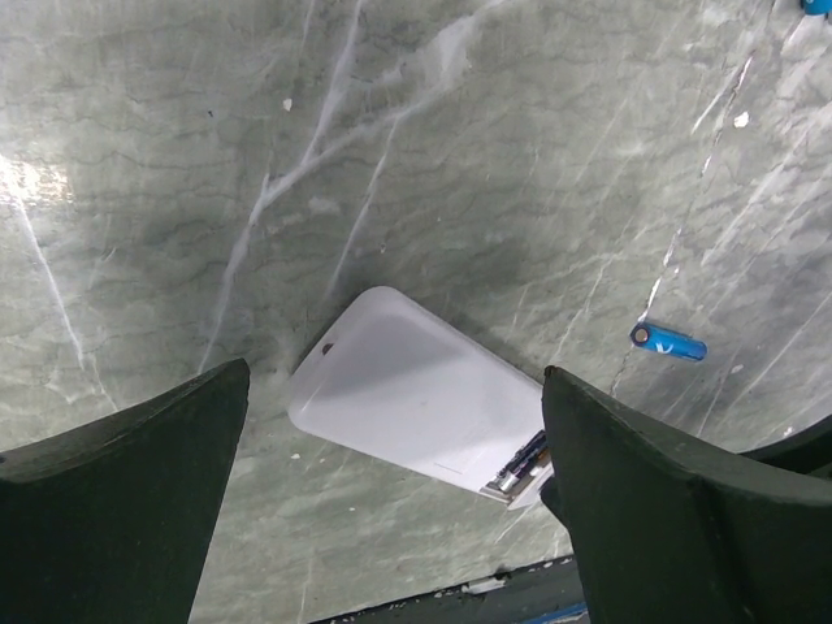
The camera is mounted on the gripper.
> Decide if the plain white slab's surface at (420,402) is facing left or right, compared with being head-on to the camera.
right
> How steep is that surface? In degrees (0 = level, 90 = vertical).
2°
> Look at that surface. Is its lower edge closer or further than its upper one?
further
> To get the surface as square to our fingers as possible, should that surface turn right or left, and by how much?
turn it left by 24°
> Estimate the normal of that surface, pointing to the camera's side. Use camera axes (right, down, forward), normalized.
[0.38, 0.48, -0.79]
